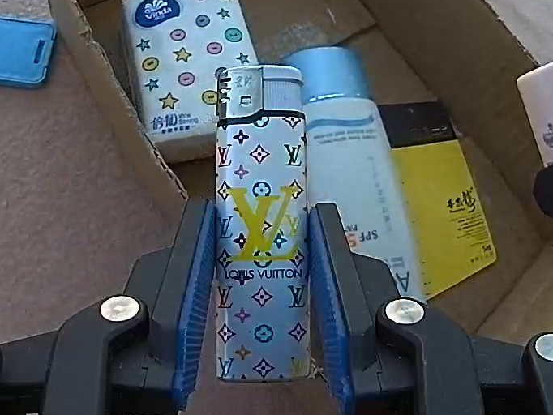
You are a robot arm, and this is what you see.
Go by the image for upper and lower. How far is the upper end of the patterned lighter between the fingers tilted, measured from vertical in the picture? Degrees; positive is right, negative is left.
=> 0
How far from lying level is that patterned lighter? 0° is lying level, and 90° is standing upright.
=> 8 degrees.
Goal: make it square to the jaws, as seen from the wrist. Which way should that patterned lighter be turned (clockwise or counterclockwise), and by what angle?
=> 0 degrees.
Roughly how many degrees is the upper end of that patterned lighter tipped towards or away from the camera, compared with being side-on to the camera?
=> 7 degrees away.
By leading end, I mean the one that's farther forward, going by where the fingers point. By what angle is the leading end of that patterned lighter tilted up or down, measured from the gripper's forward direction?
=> 52 degrees up.
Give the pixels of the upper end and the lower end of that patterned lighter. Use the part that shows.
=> (261, 65) and (262, 382)
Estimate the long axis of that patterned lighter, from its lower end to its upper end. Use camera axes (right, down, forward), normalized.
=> x=-0.01, y=-0.99, z=0.14
